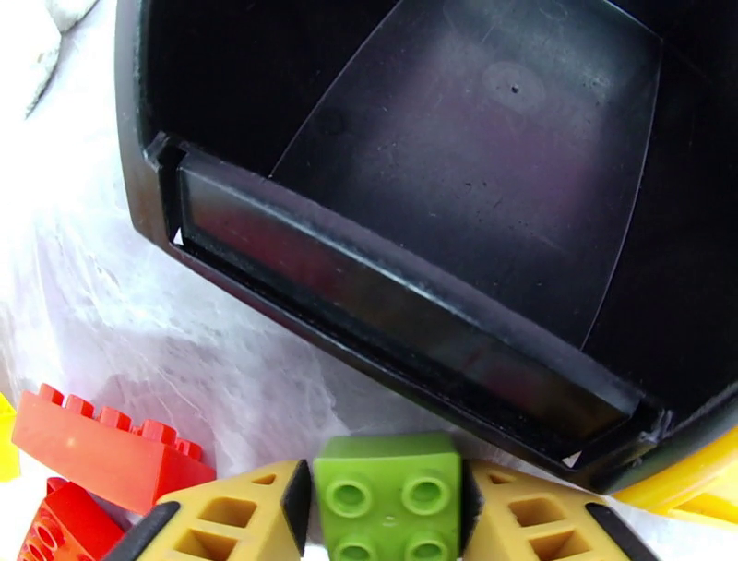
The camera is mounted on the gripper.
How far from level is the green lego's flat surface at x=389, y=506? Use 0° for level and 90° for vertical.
6°
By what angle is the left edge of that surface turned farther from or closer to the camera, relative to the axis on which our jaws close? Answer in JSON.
{"direction": "farther", "degrees": 3}
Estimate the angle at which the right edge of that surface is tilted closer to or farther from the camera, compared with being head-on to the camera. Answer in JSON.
{"direction": "closer", "degrees": 2}
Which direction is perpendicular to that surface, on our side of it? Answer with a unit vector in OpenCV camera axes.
x=-0.08, y=-0.20, z=-0.98
